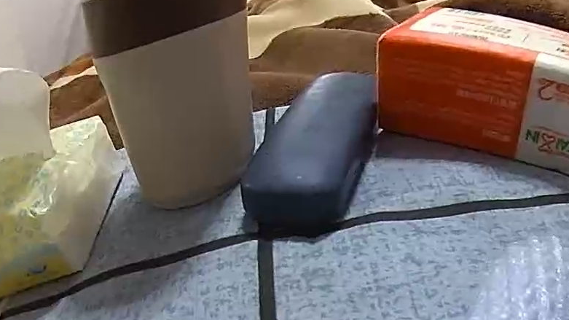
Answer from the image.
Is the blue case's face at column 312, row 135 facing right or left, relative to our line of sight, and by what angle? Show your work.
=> Normal (right, down, forward): (-0.06, -0.83, -0.56)
Result: 1 deg left
